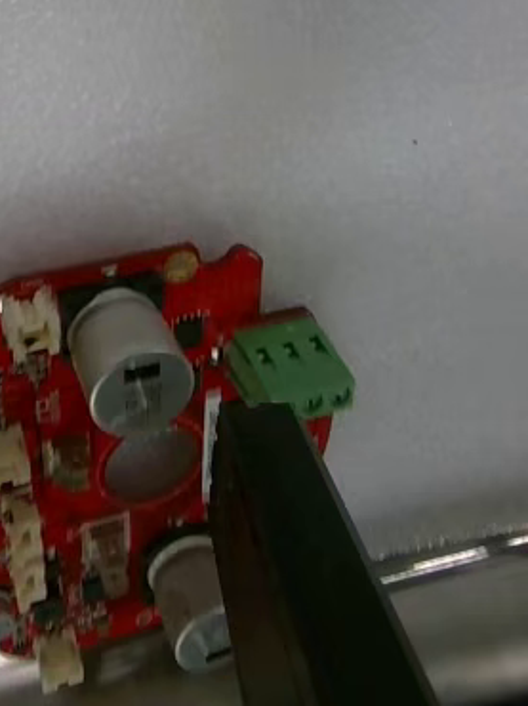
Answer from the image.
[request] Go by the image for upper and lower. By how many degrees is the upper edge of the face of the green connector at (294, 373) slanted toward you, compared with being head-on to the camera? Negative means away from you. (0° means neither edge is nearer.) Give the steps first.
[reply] Normal (right, down, forward): (0.21, -0.43, -0.88)
Result: -25
